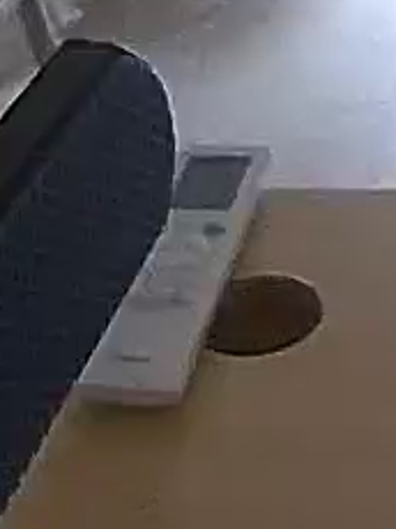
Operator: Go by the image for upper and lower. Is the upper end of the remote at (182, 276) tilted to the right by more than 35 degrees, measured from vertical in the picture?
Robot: No.
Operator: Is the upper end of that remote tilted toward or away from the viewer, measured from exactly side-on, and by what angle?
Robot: Away by 50 degrees.
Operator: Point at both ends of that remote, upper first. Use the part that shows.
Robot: (240, 137) and (126, 414)
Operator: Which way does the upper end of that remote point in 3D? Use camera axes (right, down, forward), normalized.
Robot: x=0.26, y=-0.60, z=0.76
